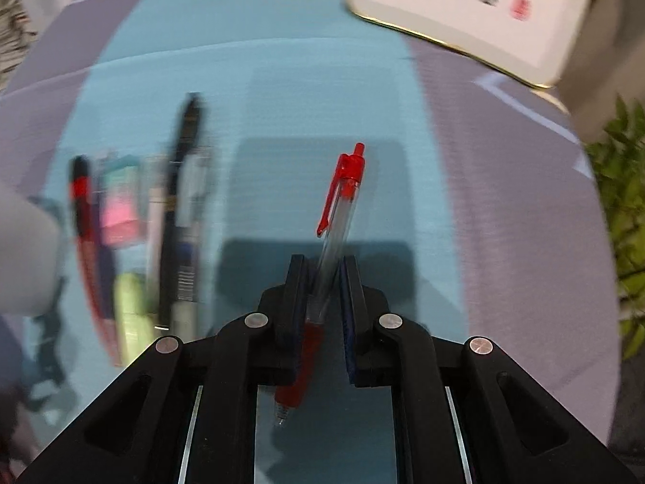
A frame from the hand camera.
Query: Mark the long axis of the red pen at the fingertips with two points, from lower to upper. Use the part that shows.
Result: (289, 427) and (353, 141)
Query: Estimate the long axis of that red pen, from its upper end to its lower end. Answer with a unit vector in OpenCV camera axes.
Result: [-0.22, 0.96, -0.19]
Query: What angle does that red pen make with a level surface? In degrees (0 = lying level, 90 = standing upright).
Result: 3 deg
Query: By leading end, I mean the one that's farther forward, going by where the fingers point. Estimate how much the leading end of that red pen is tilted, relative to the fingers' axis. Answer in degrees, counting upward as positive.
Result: 53
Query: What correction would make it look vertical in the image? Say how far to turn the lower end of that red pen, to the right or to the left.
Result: Turn it to the right by 13 deg
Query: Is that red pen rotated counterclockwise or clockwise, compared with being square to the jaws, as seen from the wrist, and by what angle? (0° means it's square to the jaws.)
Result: Clockwise by 15 deg
